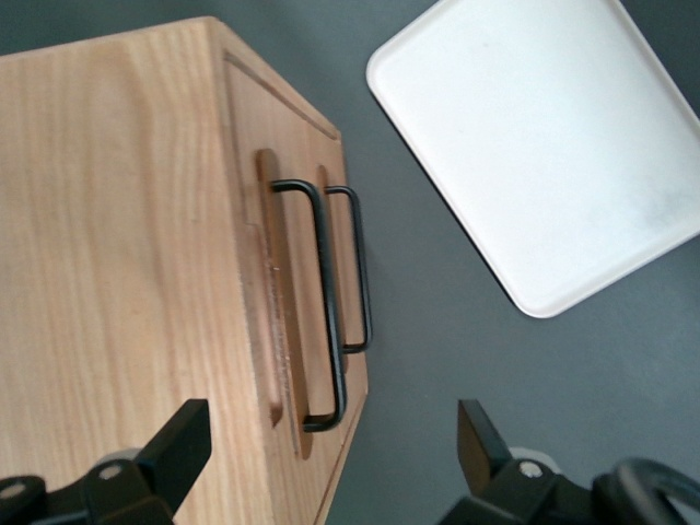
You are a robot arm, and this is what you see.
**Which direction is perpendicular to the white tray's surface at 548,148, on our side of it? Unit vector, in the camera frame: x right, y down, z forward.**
(-0.18, 0.13, -0.97)

